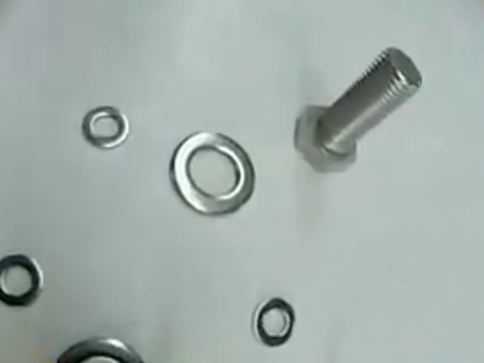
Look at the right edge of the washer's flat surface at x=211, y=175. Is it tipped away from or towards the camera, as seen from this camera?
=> Away from the camera
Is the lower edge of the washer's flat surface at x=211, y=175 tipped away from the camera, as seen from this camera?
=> No
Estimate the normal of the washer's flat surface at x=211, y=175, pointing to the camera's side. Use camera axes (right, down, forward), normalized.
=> x=0.38, y=-0.36, z=-0.85
